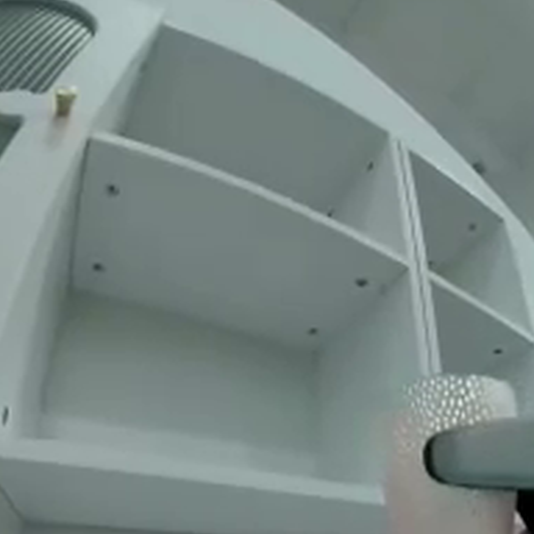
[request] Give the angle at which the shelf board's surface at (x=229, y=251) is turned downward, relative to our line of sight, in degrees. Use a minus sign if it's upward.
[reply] 45
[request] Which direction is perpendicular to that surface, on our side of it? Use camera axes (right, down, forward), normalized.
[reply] (-0.06, 0.72, -0.69)
